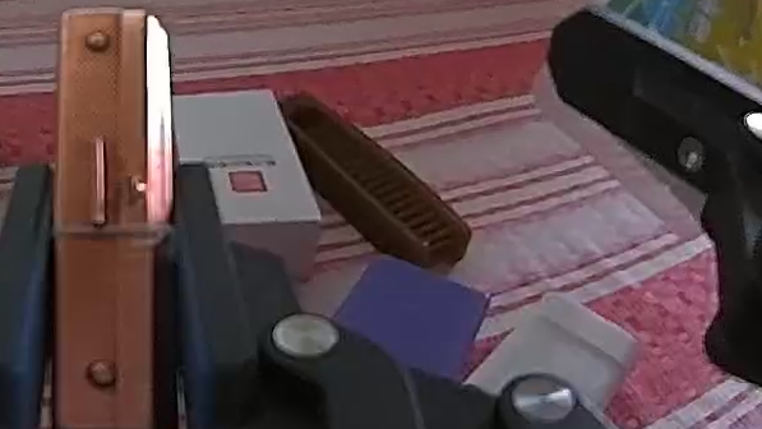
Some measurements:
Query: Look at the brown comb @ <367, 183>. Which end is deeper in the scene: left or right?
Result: The left end.
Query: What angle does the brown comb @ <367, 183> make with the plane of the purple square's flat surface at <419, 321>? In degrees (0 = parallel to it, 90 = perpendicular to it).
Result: 2°.
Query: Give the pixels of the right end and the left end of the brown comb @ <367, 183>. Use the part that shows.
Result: <454, 268> and <279, 97>
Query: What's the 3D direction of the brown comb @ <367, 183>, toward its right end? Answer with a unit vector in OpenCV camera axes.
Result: x=0.60, y=0.59, z=-0.54
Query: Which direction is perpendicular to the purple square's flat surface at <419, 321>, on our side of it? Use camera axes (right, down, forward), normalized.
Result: x=0.18, y=-0.78, z=-0.59
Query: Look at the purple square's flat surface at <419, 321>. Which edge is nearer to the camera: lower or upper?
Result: The lower edge.
